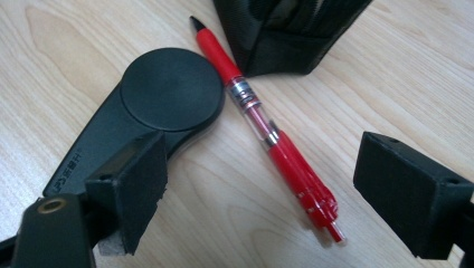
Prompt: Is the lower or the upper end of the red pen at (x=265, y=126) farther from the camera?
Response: upper

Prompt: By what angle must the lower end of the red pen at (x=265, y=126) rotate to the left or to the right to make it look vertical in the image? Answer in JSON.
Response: {"turn": "left", "degrees": 34}

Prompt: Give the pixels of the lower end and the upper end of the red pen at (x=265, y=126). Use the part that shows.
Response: (x=343, y=240) and (x=190, y=17)

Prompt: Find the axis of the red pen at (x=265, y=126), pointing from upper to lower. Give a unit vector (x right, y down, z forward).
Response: (0.52, 0.81, -0.25)

